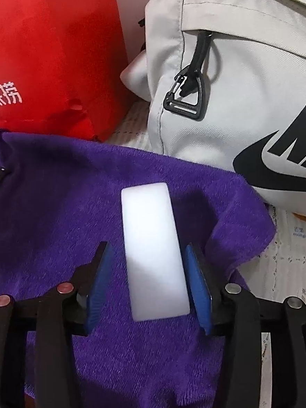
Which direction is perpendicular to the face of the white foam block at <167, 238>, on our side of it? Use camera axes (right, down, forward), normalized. x=-0.07, y=-0.46, z=-0.89
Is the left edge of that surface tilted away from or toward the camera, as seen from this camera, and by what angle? 0°
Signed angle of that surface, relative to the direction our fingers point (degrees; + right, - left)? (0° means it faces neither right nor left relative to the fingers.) -7
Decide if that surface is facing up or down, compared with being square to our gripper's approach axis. up
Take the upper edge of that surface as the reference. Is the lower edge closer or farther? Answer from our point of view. closer
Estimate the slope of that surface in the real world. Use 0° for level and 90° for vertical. 2°
